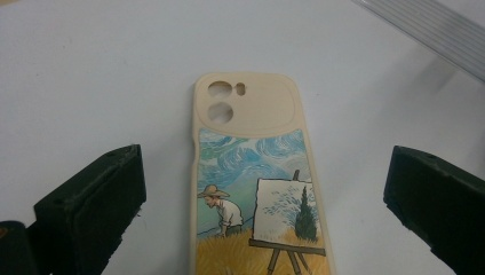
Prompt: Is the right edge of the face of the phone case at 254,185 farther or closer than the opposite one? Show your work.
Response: Normal (right, down, forward): [0.11, -0.49, -0.87]
Result: Farther

